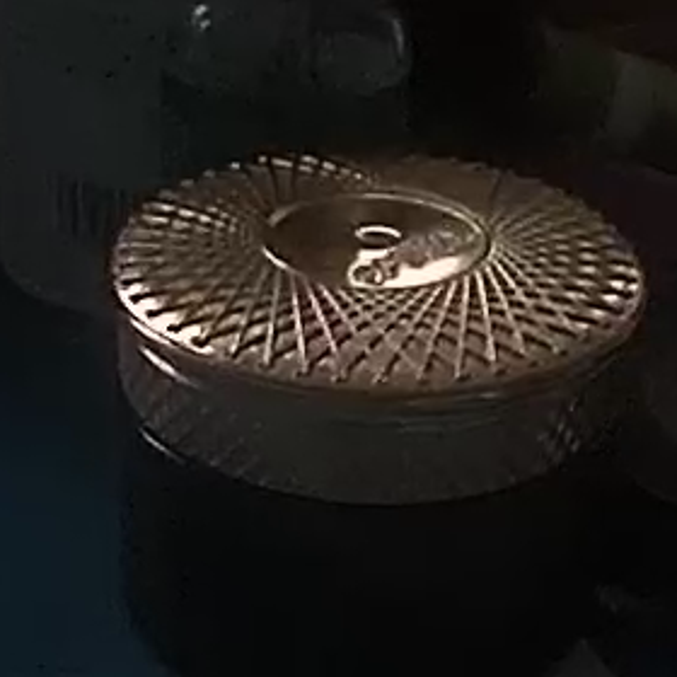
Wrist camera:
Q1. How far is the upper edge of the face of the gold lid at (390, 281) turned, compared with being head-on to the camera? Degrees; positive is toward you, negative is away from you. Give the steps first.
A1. Normal (right, down, forward): (0.06, -0.84, -0.55)
Result: -59

